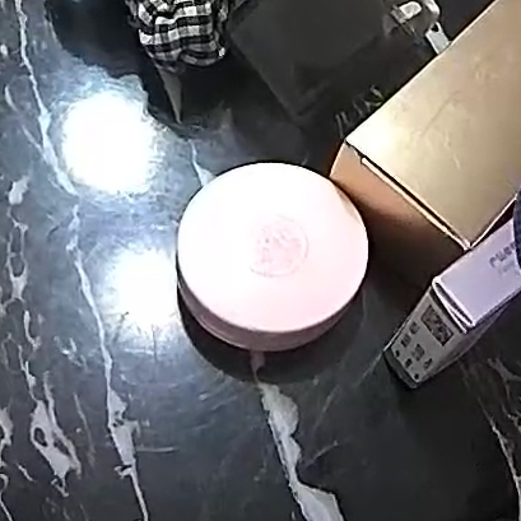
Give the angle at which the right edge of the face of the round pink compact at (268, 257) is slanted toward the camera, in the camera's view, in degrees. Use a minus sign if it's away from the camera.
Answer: -4
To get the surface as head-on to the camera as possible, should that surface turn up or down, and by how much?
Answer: Turn it down by 22 degrees.
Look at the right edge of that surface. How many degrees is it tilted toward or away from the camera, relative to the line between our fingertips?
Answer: Toward the camera by 2 degrees.
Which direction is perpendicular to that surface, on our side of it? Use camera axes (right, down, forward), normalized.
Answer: (0.06, -0.37, -0.93)
